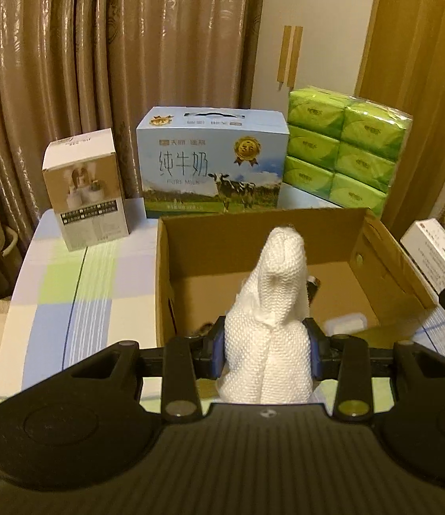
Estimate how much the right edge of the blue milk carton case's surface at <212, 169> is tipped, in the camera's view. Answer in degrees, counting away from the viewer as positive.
-4

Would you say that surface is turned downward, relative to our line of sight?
Yes

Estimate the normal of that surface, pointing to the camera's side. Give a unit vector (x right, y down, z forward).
x=-0.02, y=0.70, z=-0.72

